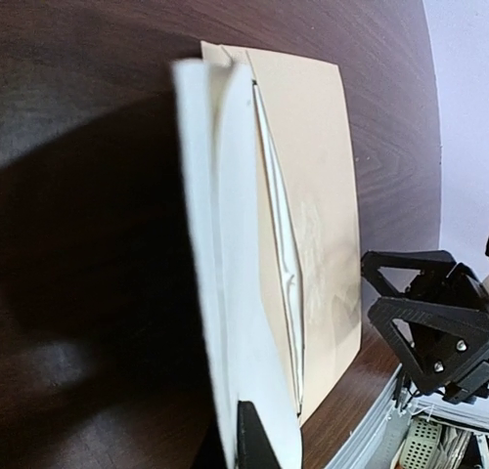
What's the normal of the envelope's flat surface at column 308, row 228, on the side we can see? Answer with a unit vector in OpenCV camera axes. (0.76, 0.07, -0.65)
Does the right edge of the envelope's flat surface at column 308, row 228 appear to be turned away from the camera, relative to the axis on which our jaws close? Yes.
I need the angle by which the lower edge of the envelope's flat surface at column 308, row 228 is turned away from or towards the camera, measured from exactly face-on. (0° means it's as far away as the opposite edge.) 8° away.
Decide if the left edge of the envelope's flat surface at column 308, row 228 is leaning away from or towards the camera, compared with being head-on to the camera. Towards.
